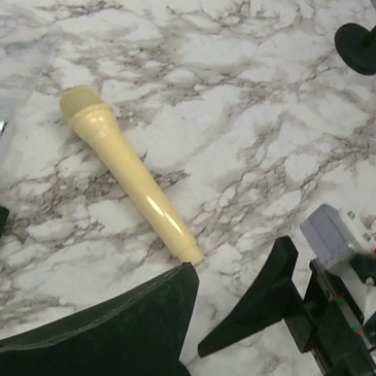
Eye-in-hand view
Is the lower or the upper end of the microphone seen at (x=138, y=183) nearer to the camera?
lower

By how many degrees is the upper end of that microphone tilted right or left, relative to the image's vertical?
left by 36 deg

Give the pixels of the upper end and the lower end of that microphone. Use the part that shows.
(x=70, y=90) and (x=196, y=263)

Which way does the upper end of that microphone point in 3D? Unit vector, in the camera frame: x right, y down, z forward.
[-0.55, -0.82, 0.12]

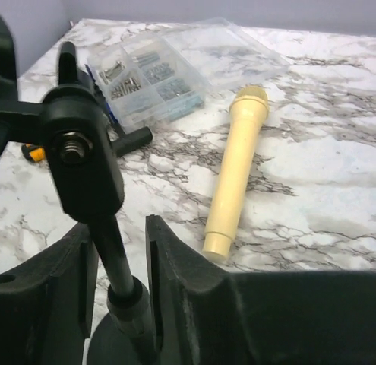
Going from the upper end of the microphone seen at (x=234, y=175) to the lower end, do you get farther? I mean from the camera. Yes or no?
no

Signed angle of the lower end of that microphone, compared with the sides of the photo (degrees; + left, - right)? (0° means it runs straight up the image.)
14

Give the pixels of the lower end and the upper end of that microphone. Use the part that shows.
(x=213, y=260) and (x=255, y=85)

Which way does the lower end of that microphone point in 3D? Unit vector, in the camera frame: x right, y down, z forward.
[-0.26, 0.83, -0.48]

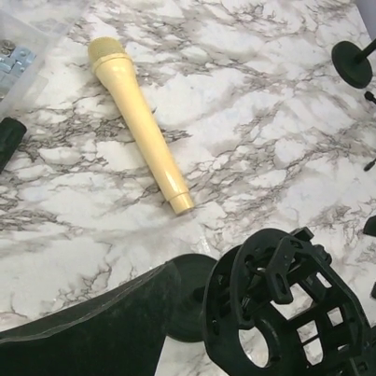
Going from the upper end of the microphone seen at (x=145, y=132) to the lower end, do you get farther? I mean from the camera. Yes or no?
no

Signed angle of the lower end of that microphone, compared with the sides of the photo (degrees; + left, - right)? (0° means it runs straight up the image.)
-27

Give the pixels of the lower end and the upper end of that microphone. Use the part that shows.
(x=185, y=211) and (x=98, y=38)

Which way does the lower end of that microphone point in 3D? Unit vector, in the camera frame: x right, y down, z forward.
[0.43, 0.89, -0.13]

